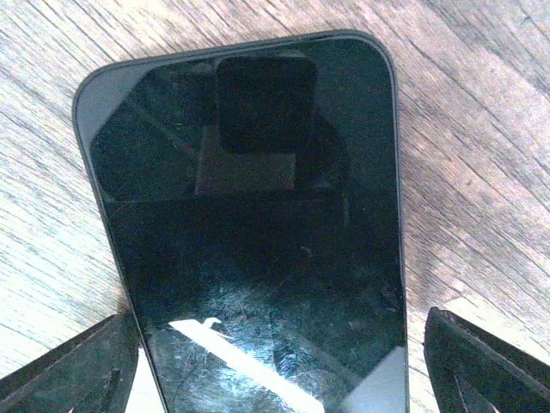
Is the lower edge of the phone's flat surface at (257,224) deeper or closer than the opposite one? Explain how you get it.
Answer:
Normal (right, down, forward): [0.08, 0.26, -0.96]
Result: deeper
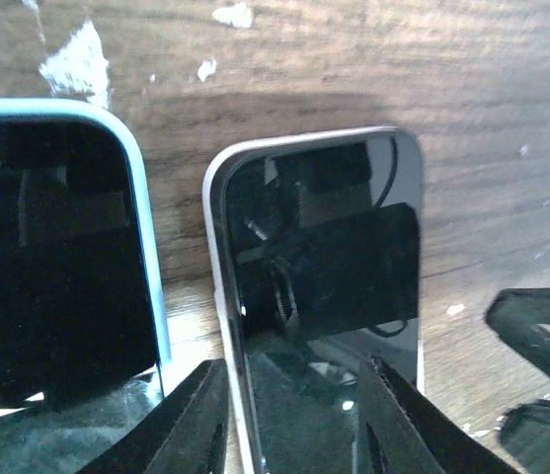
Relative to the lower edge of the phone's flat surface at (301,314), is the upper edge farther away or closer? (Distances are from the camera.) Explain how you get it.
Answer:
Normal (right, down, forward): [0.42, 0.20, -0.89]
Result: closer
